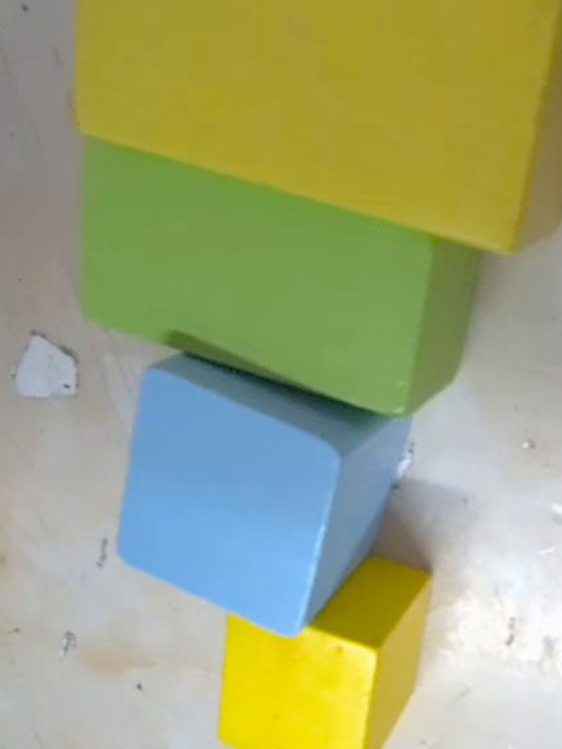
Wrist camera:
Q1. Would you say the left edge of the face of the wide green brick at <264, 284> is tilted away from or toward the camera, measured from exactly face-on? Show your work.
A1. Normal (right, down, forward): (-0.47, 0.22, -0.86)
Result: away from the camera

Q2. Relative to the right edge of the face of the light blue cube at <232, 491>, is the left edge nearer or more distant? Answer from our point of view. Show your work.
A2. Normal (right, down, forward): (-0.46, 0.20, -0.86)
Result: more distant

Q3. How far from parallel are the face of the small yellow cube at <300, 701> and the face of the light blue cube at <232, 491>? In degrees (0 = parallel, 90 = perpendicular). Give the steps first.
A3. Normal (right, down, forward): (-0.44, 0.22, -0.87)
Other normal: (-0.46, 0.20, -0.86)
Result: 2 degrees

